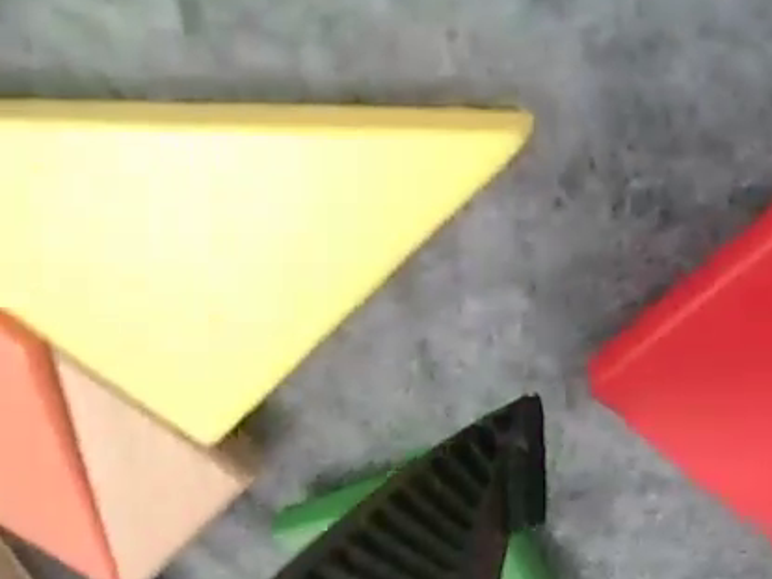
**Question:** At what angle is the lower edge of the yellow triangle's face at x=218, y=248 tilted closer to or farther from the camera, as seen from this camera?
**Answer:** Farther from the camera by 30 degrees

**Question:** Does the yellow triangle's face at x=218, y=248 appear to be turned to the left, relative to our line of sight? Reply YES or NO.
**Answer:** YES

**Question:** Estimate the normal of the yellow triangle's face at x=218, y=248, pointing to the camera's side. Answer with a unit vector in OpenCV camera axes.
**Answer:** x=-0.23, y=0.50, z=-0.83

